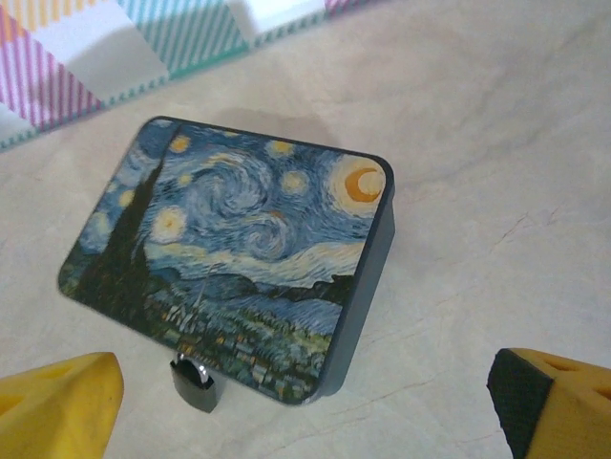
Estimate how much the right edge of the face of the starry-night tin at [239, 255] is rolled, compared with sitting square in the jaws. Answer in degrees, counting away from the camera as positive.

-14

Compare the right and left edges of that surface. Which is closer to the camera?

right

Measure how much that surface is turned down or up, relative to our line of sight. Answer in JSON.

{"direction": "up", "degrees": 19}

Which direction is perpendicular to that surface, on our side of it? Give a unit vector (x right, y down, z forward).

[-0.25, -0.36, -0.90]

